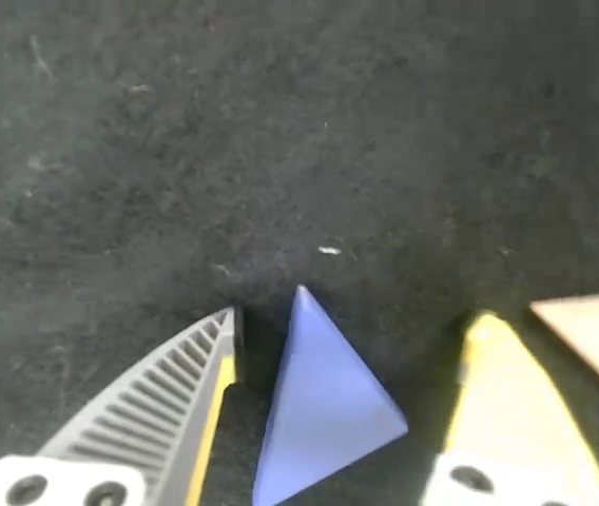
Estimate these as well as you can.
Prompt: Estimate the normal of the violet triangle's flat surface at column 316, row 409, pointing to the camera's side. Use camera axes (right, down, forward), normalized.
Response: x=0.10, y=0.41, z=-0.91

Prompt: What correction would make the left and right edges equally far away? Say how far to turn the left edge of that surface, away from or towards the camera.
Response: turn it away from the camera by 10 degrees

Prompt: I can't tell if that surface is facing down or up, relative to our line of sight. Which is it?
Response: down

